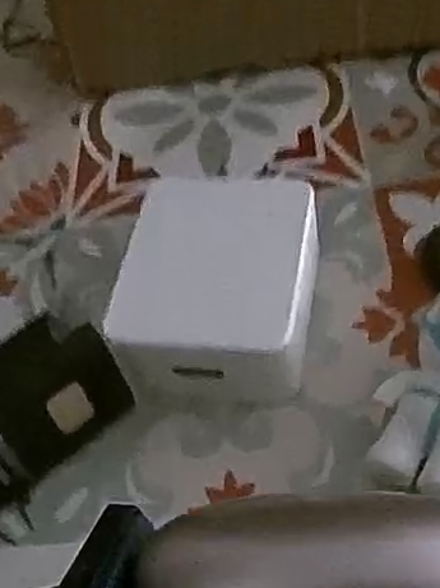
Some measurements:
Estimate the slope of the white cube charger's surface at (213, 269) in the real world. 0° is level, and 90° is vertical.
1 degree.
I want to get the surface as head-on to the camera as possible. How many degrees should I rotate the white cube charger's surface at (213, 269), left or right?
Turn it 12 degrees right.
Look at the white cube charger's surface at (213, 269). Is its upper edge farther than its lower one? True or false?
True.
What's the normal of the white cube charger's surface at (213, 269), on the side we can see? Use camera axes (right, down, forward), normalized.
x=-0.16, y=-0.63, z=-0.76
